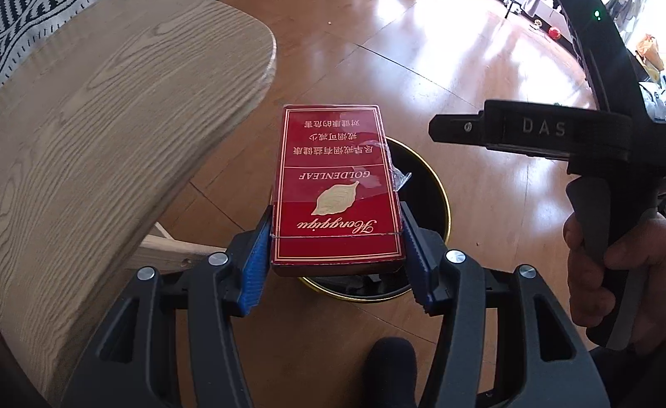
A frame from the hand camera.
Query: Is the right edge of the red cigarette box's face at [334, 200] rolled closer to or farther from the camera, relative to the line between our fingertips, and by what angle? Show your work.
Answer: Normal (right, down, forward): x=0.02, y=-0.42, z=-0.91
Line between the fingertips: x=1.00, y=0.00, z=0.01
Result: 0°
